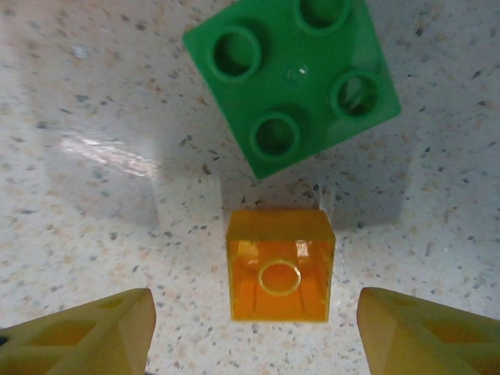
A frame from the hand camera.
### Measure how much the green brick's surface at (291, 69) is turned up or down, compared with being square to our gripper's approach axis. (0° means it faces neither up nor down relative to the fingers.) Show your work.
Normal (right, down, forward): (-0.06, 0.36, -0.93)
Fingers: (0.01, -0.43, 0.90)
Result: 5 degrees up

